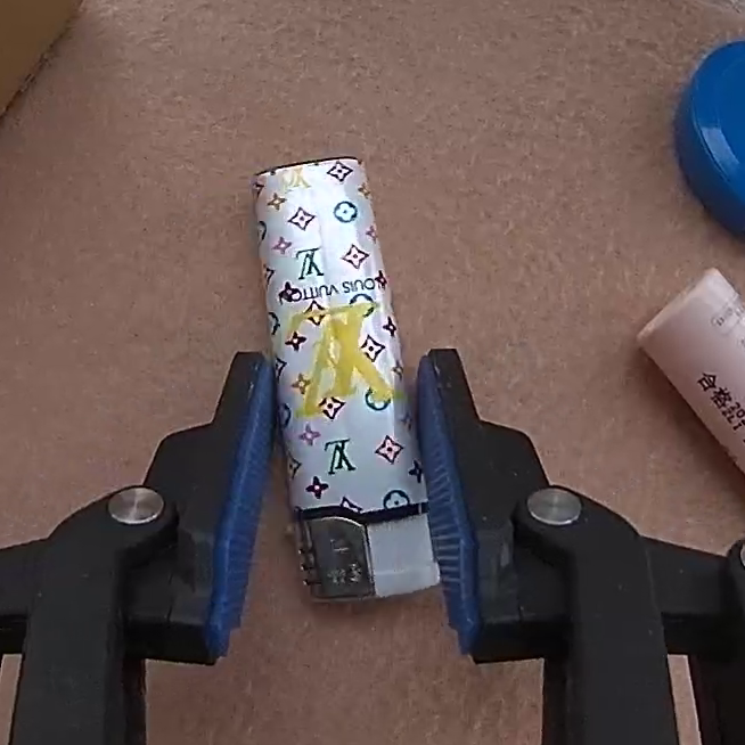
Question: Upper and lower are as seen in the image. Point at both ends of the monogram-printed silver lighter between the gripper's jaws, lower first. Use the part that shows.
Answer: (x=369, y=600) and (x=313, y=160)

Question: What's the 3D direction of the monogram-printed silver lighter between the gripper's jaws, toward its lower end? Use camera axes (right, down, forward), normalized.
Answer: [0.14, 0.97, -0.21]

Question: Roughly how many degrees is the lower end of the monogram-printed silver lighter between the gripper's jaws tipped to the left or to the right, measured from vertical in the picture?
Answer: Right by 7 deg

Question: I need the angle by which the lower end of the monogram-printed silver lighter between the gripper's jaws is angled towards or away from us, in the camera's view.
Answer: Towards by 13 deg

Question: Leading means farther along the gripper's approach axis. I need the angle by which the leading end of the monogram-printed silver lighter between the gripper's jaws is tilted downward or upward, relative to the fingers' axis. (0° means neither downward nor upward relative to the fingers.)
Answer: Up by 48 deg

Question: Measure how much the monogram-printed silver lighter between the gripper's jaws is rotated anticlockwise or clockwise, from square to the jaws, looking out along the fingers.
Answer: Anticlockwise by 10 deg

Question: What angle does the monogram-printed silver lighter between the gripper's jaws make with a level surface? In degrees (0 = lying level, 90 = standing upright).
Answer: 0 deg

